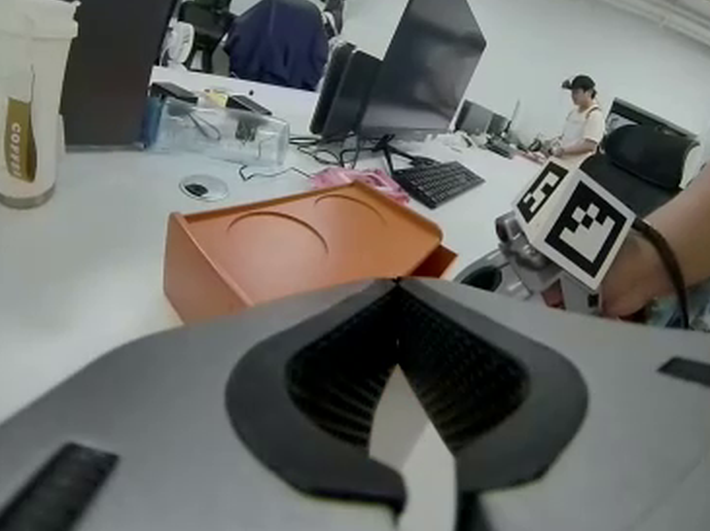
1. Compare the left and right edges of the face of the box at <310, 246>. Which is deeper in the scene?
The right edge.
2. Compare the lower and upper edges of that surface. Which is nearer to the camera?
The lower edge.
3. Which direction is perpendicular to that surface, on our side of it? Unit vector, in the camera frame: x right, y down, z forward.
[0.32, -0.73, -0.60]
